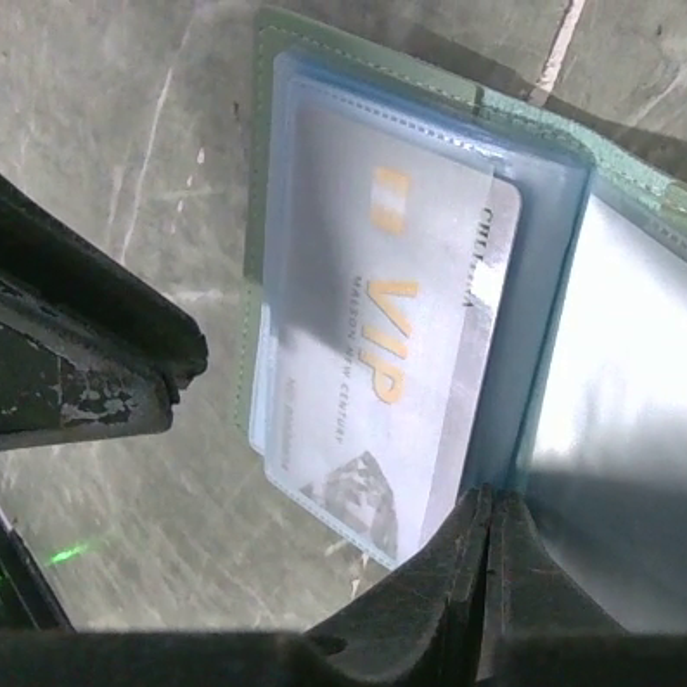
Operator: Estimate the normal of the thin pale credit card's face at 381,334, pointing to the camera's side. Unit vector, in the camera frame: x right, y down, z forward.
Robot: [-0.77, 0.20, -0.61]
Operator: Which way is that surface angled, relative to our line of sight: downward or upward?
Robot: down
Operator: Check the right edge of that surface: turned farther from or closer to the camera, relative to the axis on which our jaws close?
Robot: closer
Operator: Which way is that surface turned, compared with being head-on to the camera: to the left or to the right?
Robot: left
